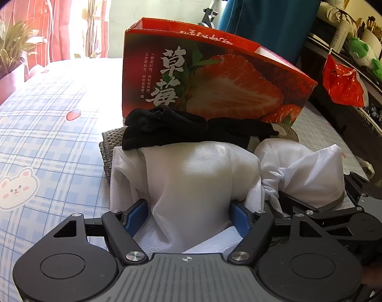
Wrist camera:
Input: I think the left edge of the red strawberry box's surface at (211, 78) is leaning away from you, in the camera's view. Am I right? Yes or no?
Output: No.
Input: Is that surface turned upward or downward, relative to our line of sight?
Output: Down.
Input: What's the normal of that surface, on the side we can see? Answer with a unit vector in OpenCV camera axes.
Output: (0.15, 0.72, -0.68)
